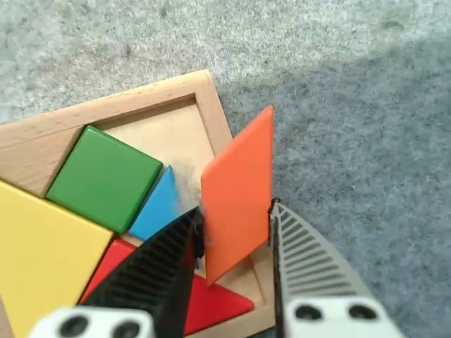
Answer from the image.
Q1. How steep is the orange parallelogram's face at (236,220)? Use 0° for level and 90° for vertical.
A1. 33 deg

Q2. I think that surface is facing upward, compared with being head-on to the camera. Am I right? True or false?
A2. False

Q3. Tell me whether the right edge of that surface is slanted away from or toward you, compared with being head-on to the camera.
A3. Toward

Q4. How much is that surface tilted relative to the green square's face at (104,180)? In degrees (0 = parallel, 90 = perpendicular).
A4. 33 deg

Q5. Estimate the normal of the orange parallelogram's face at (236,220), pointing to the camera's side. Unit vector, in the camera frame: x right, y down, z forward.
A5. (-0.42, 0.09, -0.90)

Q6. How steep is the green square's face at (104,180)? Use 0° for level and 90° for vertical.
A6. 0 deg

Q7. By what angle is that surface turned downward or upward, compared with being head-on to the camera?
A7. Up by 2 deg

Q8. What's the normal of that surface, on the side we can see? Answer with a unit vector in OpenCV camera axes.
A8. (0.13, -0.07, -0.99)

